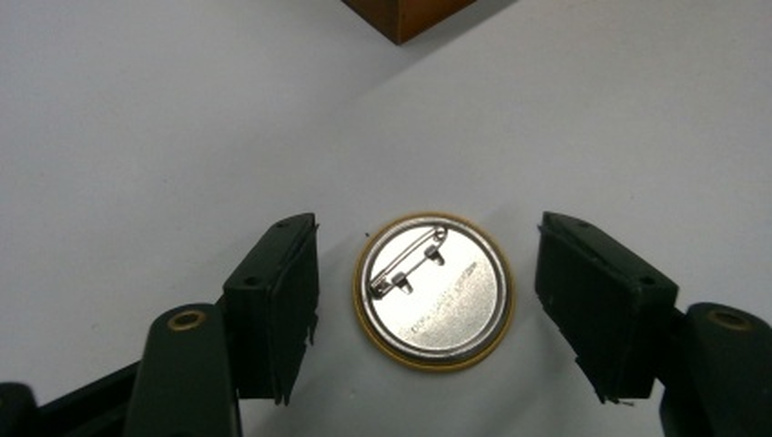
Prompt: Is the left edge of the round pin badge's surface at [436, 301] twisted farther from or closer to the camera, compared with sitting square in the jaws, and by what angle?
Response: Closer by 1°

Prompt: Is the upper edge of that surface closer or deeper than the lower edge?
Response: Deeper

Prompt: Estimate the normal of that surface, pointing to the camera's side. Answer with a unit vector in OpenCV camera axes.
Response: [0.03, -0.44, -0.90]

